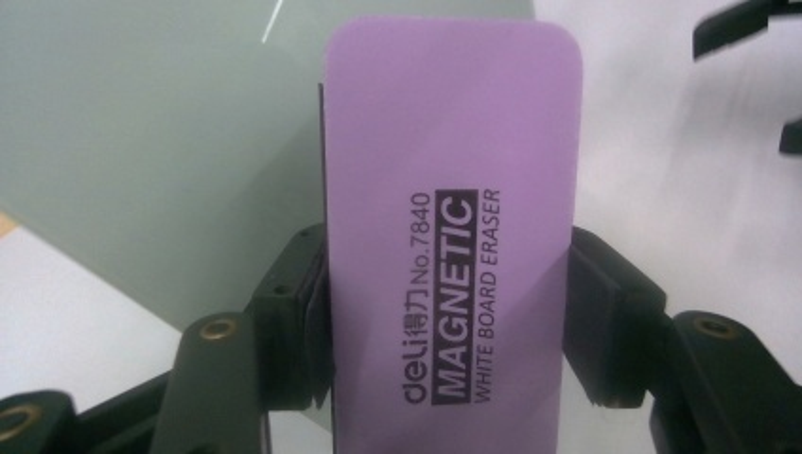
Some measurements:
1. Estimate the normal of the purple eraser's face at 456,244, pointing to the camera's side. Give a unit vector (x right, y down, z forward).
(0.07, 0.14, -0.99)
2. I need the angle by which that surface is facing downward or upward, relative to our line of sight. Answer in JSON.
{"direction": "down", "degrees": 11}
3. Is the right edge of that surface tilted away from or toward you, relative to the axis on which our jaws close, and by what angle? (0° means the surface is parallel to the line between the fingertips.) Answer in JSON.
{"direction": "away", "degrees": 4}
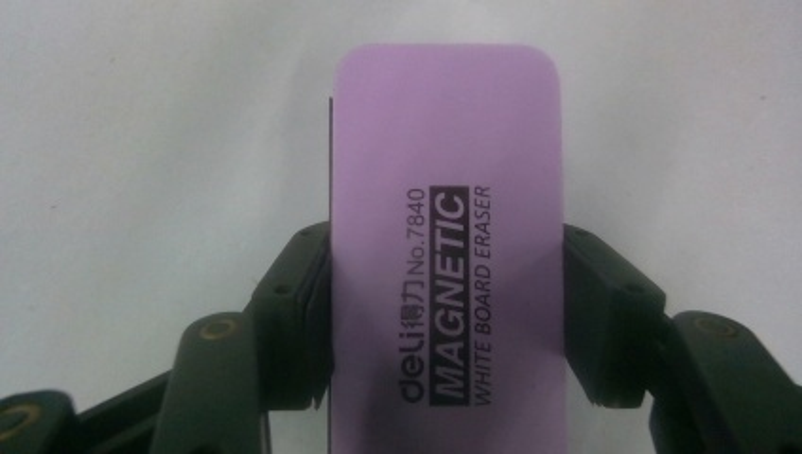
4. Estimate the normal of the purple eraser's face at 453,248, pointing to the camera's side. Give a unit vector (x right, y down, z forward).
(0.04, -0.01, -1.00)
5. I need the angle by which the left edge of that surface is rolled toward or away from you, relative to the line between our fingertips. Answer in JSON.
{"direction": "toward", "degrees": 2}
